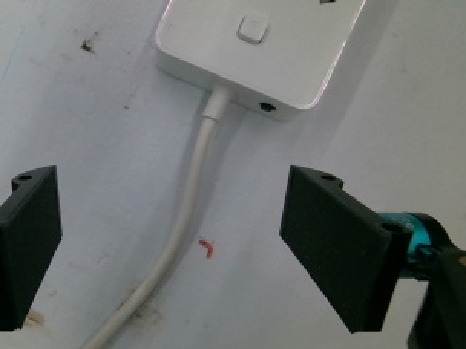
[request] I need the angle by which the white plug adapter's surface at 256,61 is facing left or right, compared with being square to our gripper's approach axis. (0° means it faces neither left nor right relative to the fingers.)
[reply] Left by 4 deg.
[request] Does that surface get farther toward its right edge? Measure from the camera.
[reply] Yes.
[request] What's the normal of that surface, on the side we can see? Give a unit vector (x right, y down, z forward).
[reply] [0.20, -0.02, -0.98]
